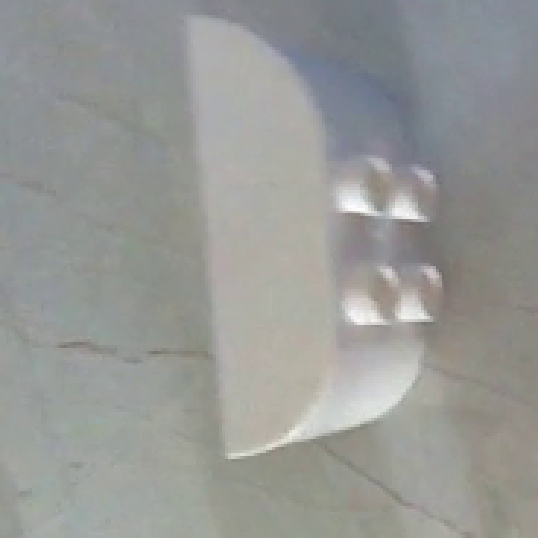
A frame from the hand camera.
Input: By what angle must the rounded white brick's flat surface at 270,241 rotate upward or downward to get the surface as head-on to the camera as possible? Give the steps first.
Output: Normal (right, down, forward): x=-0.52, y=0.01, z=-0.85
Result: Turn it downward by 1°
